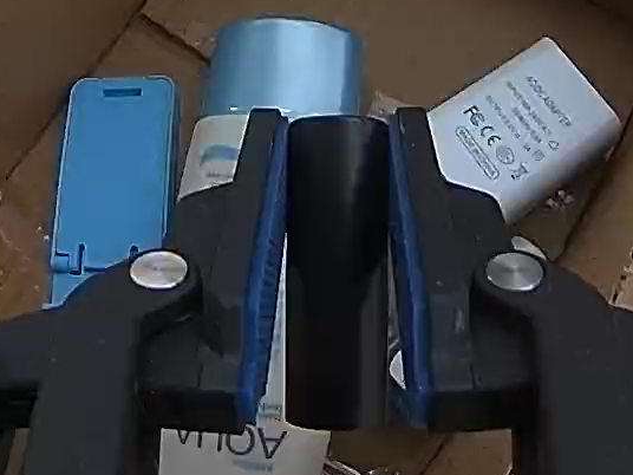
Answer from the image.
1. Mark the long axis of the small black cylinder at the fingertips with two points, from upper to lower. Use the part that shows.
(336, 116) and (336, 429)
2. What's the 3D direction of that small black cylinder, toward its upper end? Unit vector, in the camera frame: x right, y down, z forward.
[0.00, -1.00, -0.07]
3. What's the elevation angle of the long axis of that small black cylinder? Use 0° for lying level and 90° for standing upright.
15 degrees
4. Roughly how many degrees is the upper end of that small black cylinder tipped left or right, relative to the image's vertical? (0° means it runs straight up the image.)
0 degrees
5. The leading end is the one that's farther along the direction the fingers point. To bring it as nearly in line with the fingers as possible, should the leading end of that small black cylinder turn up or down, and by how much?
turn it 56 degrees down
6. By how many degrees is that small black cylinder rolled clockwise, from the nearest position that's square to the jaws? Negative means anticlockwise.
0
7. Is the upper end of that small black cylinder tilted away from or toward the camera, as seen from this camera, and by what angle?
7 degrees toward the camera
